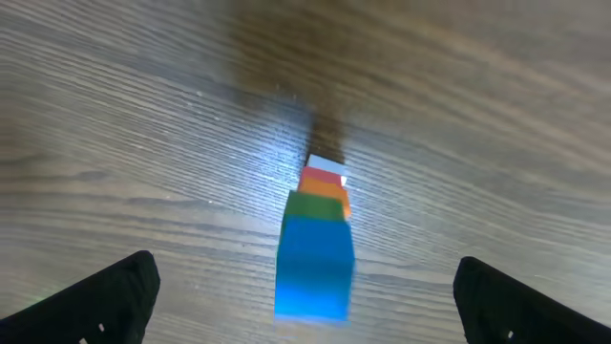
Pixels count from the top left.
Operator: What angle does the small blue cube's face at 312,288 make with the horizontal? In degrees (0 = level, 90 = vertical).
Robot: 13°
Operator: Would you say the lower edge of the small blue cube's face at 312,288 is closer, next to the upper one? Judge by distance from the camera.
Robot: no
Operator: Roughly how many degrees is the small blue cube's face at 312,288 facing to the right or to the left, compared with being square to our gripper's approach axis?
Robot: left by 2°
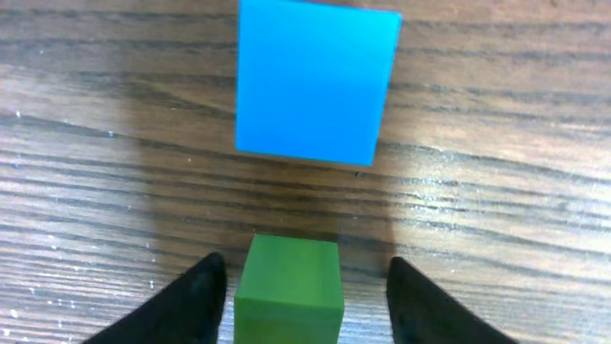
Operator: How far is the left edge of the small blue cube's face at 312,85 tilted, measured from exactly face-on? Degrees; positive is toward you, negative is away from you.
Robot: -1
